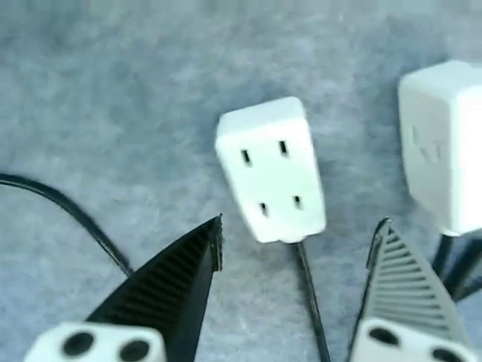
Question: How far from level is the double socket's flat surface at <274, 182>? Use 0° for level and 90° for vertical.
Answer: 3 degrees

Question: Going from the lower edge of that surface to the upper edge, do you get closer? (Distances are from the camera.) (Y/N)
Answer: Y

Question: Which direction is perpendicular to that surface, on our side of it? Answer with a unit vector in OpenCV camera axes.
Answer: x=-0.04, y=0.55, z=-0.84

